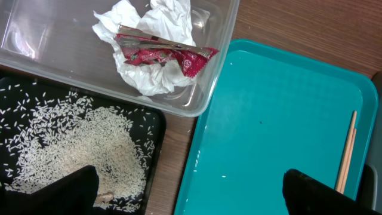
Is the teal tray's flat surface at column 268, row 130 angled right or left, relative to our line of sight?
Right

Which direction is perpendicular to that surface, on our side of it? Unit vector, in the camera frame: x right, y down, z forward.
x=0.10, y=0.00, z=-1.00

